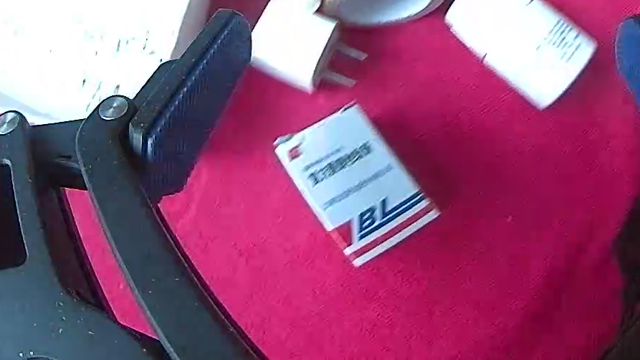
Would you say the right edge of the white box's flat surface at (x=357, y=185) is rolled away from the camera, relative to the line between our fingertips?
Yes
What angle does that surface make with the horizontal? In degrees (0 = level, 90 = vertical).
3°
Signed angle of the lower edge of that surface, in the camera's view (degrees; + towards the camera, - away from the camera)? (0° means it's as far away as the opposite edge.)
7
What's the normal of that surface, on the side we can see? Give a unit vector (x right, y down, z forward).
[-0.03, -0.13, -0.99]
